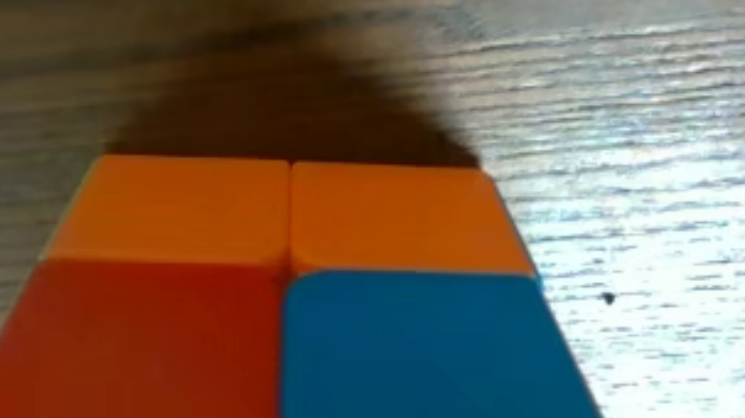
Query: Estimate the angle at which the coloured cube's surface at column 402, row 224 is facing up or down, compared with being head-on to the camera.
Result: 59° up
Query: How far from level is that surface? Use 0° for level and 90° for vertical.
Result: 88°
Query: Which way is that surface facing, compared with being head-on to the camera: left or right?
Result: Right
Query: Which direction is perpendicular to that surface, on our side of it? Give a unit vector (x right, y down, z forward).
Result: x=0.09, y=-0.87, z=-0.49
